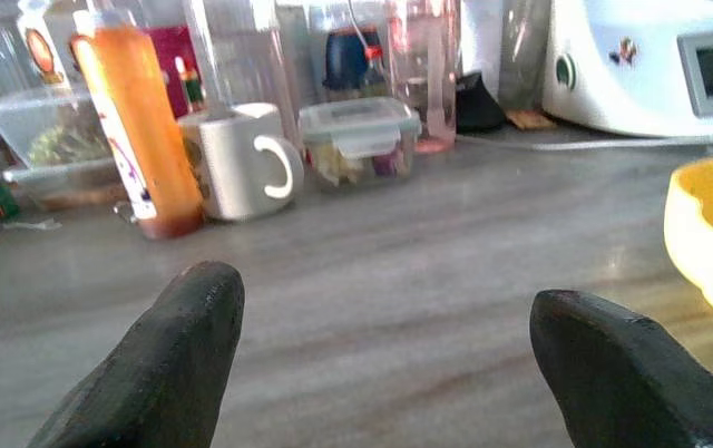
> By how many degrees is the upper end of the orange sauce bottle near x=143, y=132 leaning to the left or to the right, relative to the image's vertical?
left by 18 degrees
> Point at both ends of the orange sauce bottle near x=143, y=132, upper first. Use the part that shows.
x=102, y=9 and x=178, y=236
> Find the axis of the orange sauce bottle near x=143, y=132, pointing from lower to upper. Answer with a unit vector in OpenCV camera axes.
[-0.14, -0.93, -0.35]
